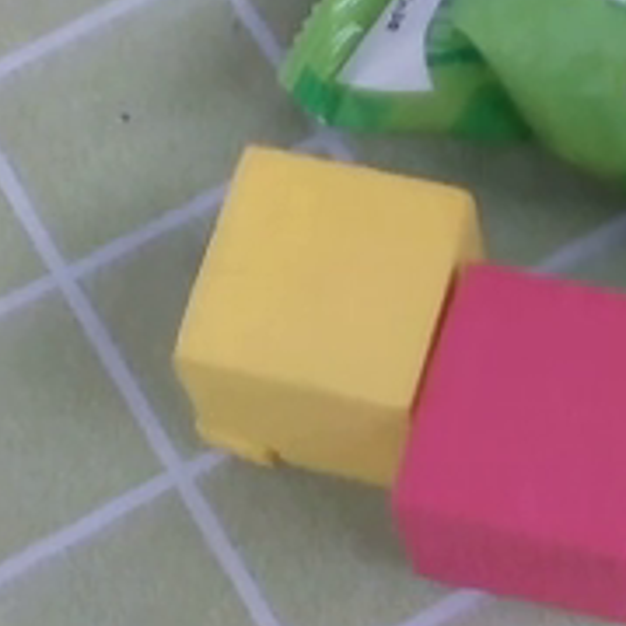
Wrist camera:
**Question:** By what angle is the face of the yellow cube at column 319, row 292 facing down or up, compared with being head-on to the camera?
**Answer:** Up by 26°.

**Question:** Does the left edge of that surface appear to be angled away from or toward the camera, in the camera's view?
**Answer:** Away.

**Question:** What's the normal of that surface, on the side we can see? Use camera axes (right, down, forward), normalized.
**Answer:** [-0.15, -0.42, -0.89]

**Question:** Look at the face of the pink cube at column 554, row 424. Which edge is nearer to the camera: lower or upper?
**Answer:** Lower.

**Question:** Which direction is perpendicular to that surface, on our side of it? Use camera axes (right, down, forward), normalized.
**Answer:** [-0.17, -0.40, -0.90]

